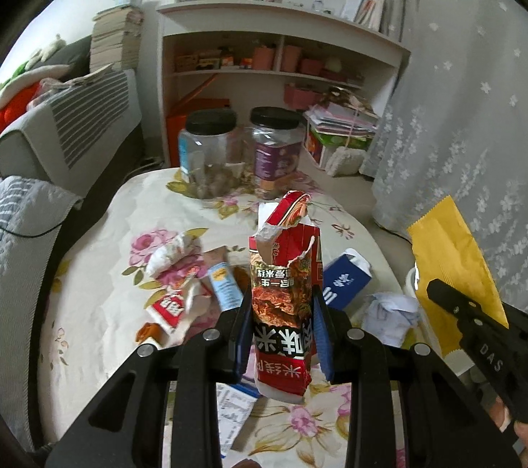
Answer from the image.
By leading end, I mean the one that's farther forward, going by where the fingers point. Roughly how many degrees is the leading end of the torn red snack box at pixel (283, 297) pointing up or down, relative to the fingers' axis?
up by 67°

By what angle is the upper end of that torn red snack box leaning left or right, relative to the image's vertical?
right by 2°

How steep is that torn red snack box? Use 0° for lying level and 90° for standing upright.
34°

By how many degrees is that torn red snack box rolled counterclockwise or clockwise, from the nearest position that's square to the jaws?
clockwise by 2°

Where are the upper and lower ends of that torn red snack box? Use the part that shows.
(287, 191) and (280, 402)

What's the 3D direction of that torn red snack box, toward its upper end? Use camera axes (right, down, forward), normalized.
[0.05, -0.99, 0.16]

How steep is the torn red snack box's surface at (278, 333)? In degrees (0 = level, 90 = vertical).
44°

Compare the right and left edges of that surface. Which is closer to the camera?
the right edge

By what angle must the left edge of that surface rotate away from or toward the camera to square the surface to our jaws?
turn it toward the camera by 12°

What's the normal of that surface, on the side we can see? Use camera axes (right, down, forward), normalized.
[-0.28, -0.05, -0.96]

